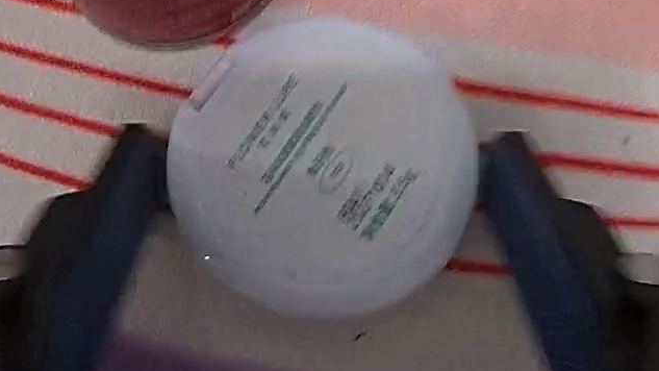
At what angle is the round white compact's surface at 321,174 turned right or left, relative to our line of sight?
Left by 1 deg.
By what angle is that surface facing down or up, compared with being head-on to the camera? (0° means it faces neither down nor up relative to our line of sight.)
Up by 4 deg.
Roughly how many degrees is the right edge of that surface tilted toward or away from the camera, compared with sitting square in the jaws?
Toward by 1 deg.
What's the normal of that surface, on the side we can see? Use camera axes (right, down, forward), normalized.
[0.00, -0.05, -1.00]
